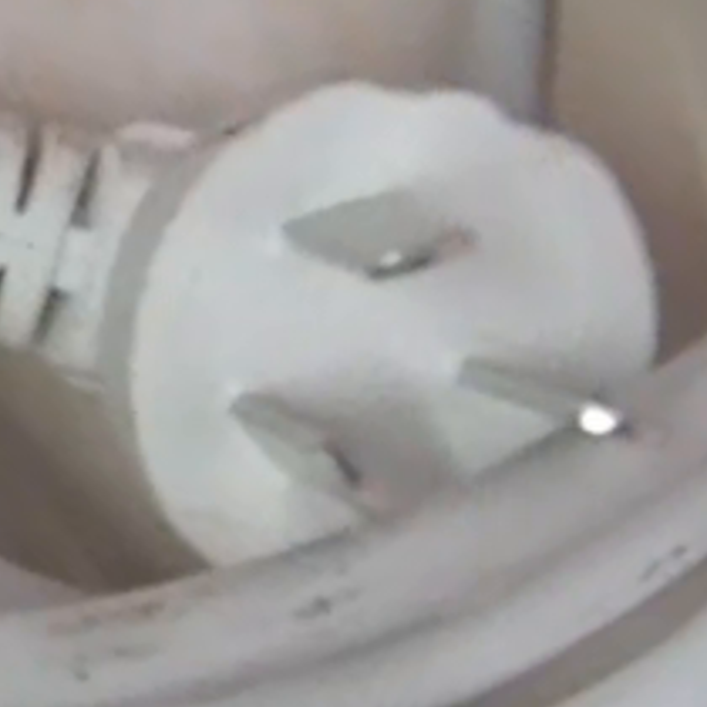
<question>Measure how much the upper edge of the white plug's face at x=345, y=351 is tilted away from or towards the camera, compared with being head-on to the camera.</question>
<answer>Towards by 6°</answer>
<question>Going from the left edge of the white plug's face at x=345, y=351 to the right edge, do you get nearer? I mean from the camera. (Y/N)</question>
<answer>N</answer>
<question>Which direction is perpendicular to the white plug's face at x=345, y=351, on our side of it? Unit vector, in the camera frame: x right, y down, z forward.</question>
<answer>(0.32, 0.11, -0.94)</answer>
